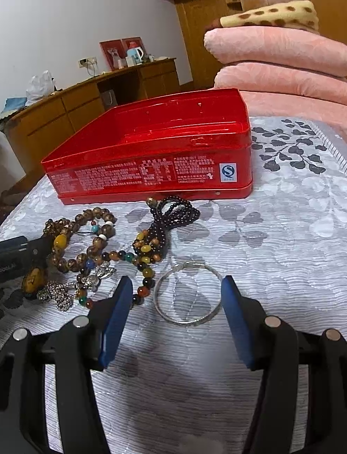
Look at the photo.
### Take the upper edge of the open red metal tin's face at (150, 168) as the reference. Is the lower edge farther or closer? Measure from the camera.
Farther.

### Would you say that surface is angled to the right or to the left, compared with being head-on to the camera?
Left.

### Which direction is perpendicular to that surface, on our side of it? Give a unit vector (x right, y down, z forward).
x=-0.21, y=0.71, z=-0.67

